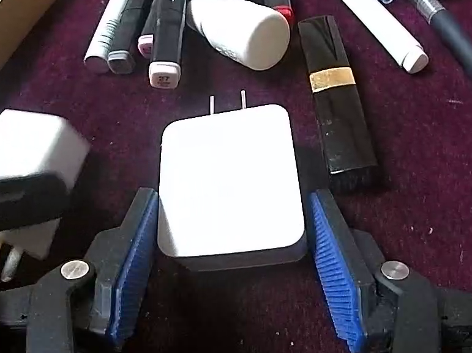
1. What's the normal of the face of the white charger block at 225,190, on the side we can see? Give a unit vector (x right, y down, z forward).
x=-0.21, y=-0.42, z=-0.88
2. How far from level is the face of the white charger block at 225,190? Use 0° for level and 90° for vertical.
1 deg
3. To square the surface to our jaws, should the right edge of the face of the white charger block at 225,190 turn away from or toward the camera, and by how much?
turn it 13 deg away from the camera
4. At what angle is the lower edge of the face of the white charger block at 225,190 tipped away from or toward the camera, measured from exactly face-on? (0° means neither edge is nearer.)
24 deg toward
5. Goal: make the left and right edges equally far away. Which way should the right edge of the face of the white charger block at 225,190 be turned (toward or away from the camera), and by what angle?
turn it 14 deg away from the camera
